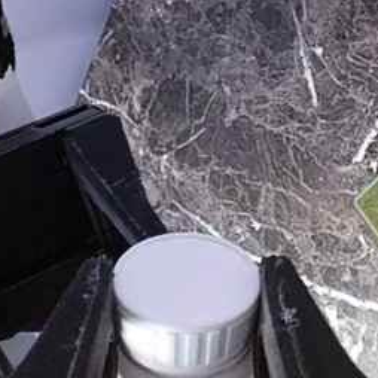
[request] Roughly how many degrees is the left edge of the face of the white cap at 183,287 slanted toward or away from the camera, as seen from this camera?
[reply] 1° away from the camera
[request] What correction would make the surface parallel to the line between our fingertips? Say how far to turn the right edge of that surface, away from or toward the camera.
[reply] 0°
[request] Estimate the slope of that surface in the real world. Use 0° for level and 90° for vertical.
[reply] 65°
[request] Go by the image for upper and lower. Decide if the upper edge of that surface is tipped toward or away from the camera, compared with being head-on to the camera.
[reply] Away from the camera
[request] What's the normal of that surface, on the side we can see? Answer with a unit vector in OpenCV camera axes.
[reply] (-0.01, -0.84, -0.54)
